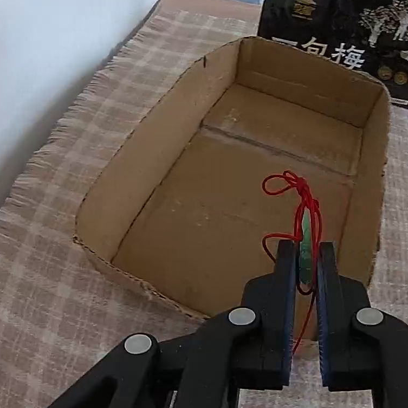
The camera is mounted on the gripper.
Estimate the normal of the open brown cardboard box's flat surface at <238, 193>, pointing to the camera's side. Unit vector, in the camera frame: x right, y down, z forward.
(-0.01, -0.55, -0.84)
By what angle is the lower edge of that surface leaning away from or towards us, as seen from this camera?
35° towards us
